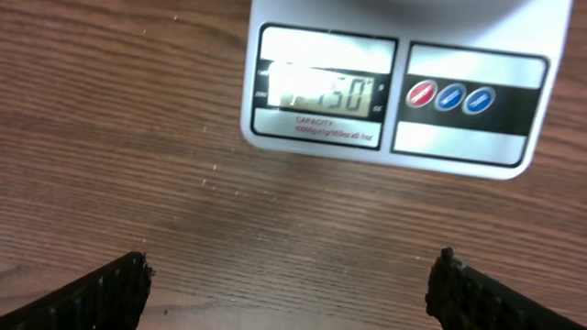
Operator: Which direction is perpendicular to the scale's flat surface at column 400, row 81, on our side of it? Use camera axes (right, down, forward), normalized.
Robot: (-0.05, 0.18, -0.98)
